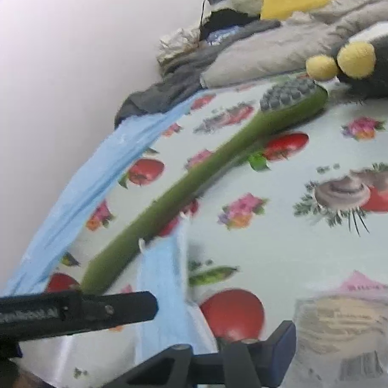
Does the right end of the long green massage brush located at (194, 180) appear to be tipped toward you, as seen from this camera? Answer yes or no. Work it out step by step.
Ends: right (321, 84); left (86, 295)
Axis, left to right (right, down, forward): x=0.73, y=-0.65, z=0.20
Result: no
